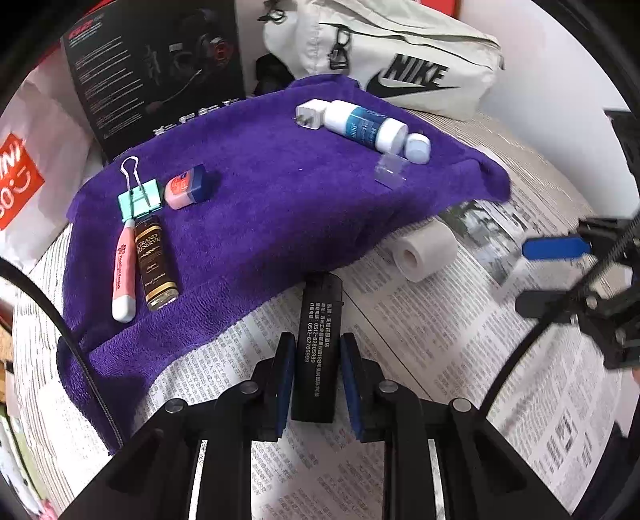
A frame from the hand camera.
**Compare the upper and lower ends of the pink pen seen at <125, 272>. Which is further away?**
The upper end

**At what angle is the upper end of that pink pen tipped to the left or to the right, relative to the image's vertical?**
2 deg to the right

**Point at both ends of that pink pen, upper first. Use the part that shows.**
<129, 221> and <125, 323>

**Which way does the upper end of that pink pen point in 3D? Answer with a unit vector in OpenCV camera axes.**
[-0.39, -0.79, 0.47]

